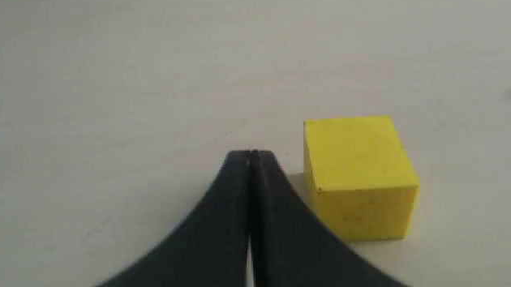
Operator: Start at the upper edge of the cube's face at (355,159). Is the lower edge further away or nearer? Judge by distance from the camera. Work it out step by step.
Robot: Normal (right, down, forward): [-0.10, -0.65, -0.76]
Result: Nearer.
